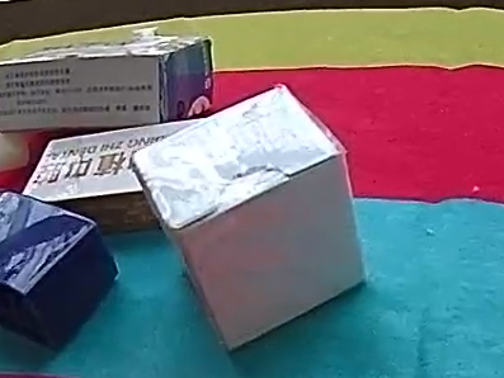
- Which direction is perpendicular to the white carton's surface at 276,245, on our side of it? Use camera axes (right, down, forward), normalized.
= (0.40, 0.54, -0.74)
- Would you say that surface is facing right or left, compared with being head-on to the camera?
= Right.
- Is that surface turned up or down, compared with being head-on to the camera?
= Down.
